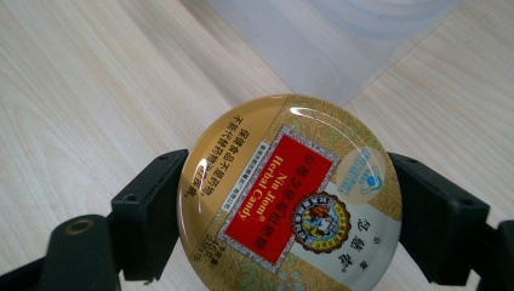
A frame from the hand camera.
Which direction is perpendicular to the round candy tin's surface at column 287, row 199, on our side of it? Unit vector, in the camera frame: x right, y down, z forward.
[0.00, -0.18, -0.98]
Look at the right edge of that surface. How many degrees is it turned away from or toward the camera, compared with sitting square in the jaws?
1° toward.
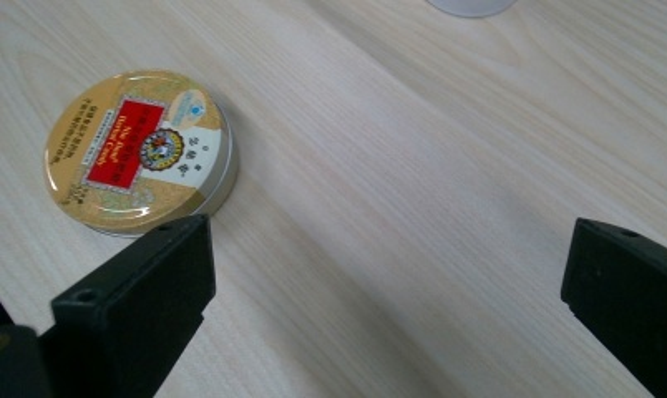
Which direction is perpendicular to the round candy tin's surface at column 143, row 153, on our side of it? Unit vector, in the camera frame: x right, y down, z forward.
[-0.06, -0.31, -0.95]
